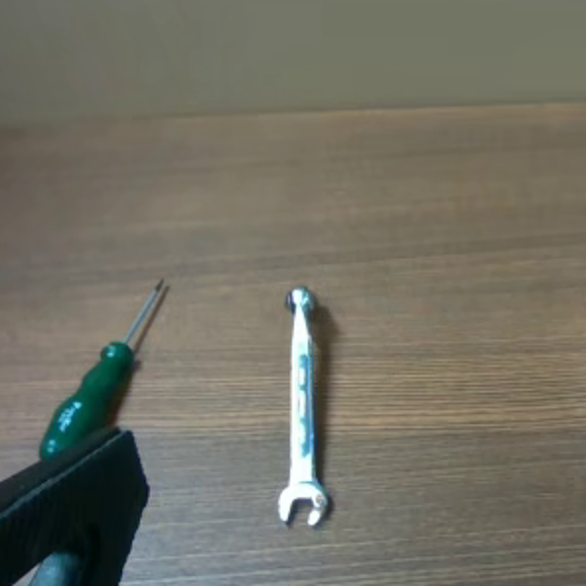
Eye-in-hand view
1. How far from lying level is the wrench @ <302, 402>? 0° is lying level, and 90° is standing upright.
10 deg.
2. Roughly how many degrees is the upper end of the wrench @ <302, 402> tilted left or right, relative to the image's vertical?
0 deg.
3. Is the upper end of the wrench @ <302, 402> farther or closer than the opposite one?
Farther.
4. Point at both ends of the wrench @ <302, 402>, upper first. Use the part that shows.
<301, 287> and <303, 527>
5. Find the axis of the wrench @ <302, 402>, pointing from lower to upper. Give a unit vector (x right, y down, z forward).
[0.00, -0.74, 0.67]
